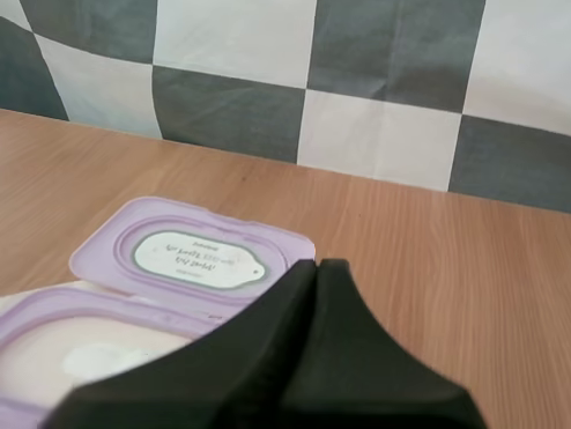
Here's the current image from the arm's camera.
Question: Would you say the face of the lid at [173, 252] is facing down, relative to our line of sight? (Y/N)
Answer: N

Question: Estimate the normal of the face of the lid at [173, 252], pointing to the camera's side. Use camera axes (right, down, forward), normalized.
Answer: [0.17, -0.75, -0.64]

